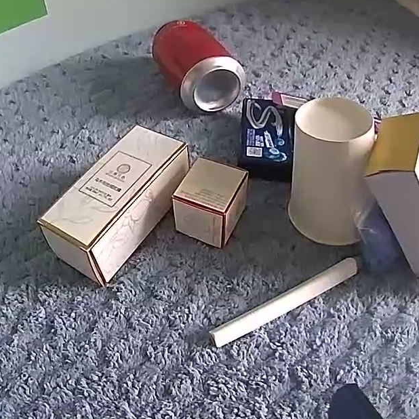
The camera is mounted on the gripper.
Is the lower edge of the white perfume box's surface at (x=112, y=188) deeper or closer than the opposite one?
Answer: closer
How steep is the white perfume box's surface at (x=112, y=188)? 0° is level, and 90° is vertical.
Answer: 1 deg
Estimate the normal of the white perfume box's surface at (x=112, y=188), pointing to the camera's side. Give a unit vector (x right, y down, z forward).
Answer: (0.01, -0.62, -0.78)
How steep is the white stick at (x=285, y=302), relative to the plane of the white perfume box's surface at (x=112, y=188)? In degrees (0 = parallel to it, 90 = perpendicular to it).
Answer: 0 deg
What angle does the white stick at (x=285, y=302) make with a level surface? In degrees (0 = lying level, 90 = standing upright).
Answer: 1 deg
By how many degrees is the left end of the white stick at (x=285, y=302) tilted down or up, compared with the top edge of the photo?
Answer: down by 28 deg
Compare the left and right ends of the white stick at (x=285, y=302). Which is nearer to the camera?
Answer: the left end
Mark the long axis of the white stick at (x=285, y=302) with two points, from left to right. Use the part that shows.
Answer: (x=212, y=341) and (x=357, y=263)
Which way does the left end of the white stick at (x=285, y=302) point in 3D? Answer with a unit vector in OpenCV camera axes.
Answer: (-0.87, 0.38, -0.32)
